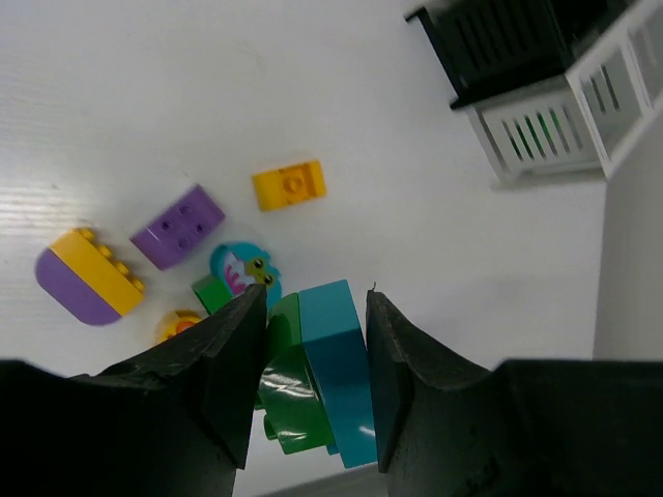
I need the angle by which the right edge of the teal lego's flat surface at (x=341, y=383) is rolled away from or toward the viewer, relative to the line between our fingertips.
7° away from the viewer.
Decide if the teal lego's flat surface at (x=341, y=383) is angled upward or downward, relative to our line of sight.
Downward.
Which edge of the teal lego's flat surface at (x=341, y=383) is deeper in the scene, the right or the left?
The right edge.
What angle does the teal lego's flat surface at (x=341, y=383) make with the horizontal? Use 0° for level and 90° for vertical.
29°.
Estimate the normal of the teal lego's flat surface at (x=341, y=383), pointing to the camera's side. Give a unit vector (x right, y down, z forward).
[0.11, 0.37, -0.92]
